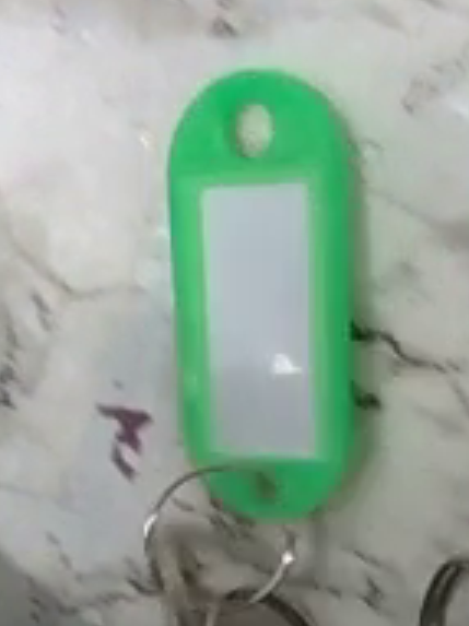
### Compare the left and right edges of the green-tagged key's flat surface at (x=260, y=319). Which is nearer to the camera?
The right edge

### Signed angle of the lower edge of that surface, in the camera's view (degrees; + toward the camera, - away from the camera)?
-8

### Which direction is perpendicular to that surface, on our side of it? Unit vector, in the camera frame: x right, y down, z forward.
[-0.49, 0.12, -0.86]

